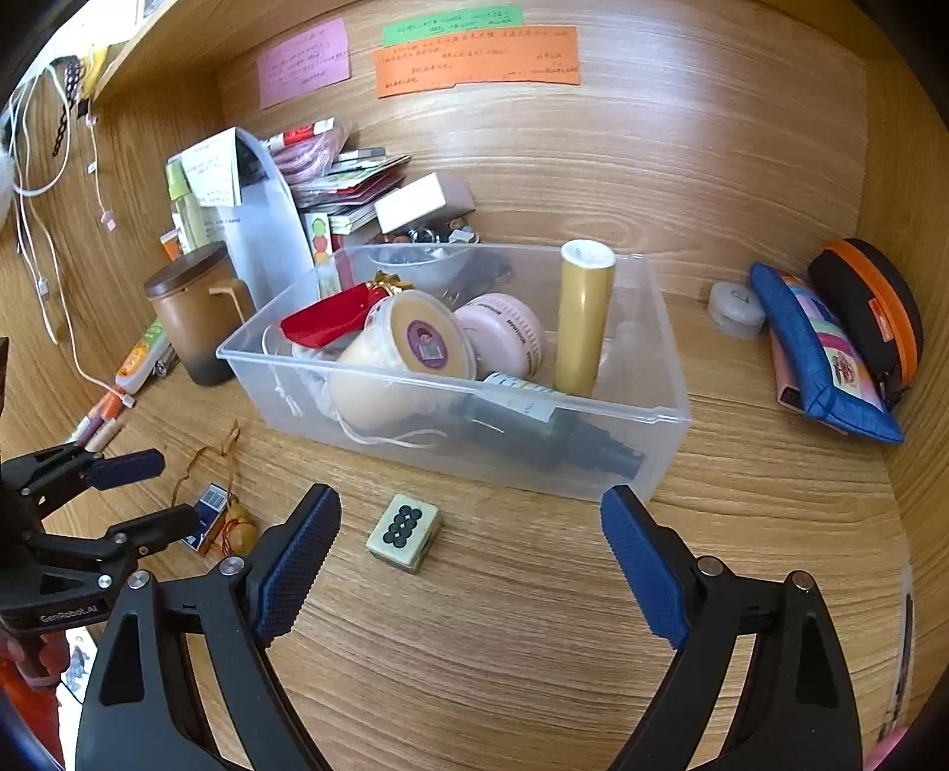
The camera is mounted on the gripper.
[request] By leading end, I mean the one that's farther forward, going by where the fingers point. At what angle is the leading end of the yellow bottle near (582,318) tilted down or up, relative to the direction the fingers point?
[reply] 66 degrees down.
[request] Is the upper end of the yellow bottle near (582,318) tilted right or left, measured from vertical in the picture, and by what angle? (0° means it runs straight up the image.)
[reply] 6 degrees right.
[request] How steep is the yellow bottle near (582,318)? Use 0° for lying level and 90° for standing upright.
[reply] 85 degrees.
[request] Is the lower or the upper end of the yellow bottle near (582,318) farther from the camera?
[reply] The lower end.
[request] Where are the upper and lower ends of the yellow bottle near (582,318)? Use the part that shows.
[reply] (588,240) and (572,396)
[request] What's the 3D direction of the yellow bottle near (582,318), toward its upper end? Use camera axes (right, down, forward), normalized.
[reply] (-0.05, -0.79, -0.60)
